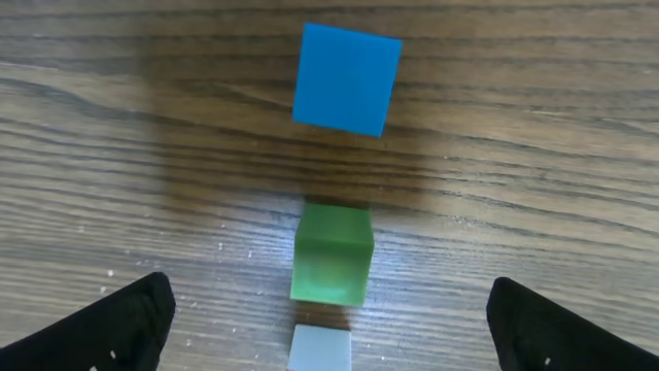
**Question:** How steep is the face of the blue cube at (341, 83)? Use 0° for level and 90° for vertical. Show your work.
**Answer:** Normal (right, down, forward): (-0.06, 0.33, -0.94)
Up: (-0.04, 0.34, -0.94)
Result: 1 deg

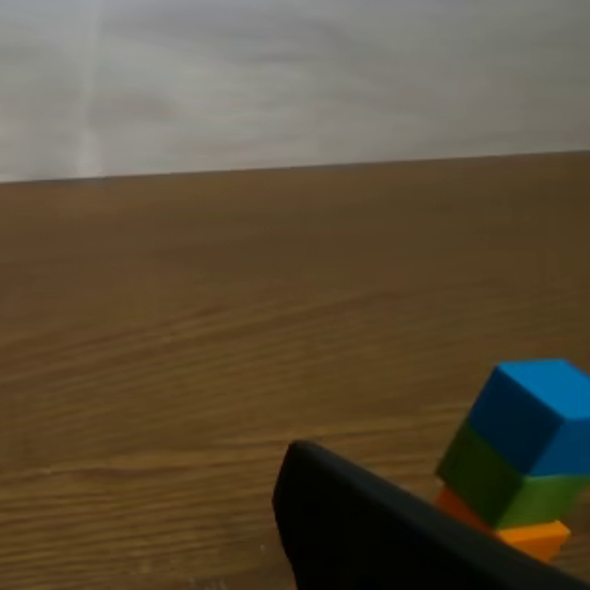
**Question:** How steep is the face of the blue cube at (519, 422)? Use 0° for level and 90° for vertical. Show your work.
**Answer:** Normal (right, down, forward): (-0.84, 0.05, -0.54)
Up: (0.27, -0.84, -0.47)
Result: 90 deg

